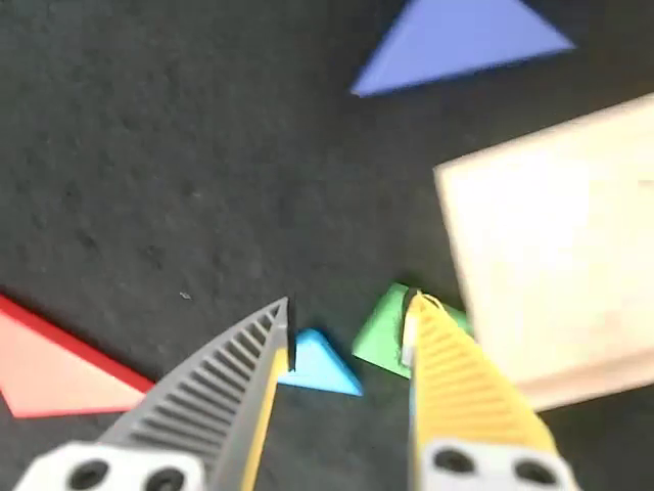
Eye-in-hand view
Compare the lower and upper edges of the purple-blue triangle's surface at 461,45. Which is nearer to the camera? upper
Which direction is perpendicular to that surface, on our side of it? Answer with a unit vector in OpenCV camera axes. (0.02, 0.53, -0.85)
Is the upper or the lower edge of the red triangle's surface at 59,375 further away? lower
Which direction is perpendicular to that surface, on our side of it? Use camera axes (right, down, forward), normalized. (-0.01, 0.46, -0.89)
